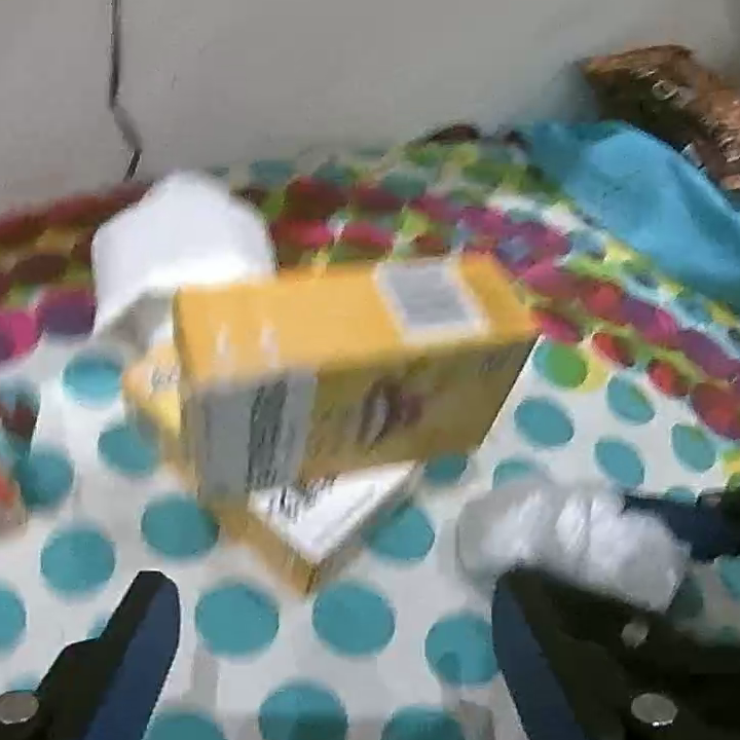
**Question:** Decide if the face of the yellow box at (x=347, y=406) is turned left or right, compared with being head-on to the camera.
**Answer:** Right

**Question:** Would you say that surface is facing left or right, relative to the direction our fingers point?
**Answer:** Right

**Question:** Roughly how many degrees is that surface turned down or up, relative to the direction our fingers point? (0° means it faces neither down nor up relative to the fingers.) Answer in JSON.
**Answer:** {"direction": "down", "degrees": 38}

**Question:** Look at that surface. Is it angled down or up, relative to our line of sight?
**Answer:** Down

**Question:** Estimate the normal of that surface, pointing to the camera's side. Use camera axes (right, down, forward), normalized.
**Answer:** [0.35, 0.72, -0.59]

